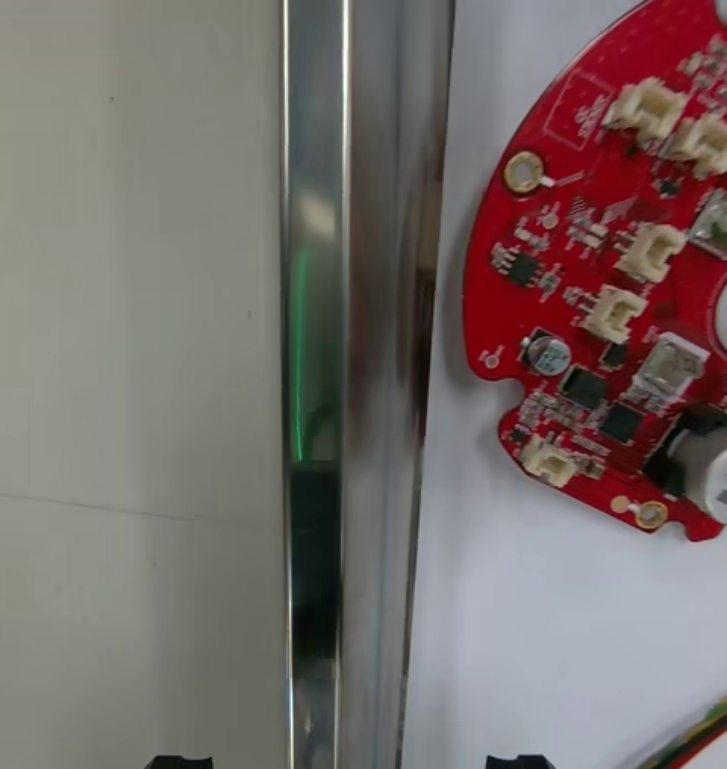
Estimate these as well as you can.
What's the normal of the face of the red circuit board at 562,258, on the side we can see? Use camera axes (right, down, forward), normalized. x=-0.05, y=0.23, z=-0.97
